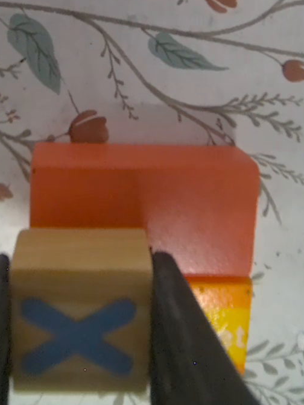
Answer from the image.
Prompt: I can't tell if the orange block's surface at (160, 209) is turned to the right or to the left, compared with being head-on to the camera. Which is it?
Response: right

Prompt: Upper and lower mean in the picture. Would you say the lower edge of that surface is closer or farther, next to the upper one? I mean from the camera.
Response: farther

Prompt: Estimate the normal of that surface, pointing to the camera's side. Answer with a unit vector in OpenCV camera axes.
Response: [0.19, 0.44, -0.88]

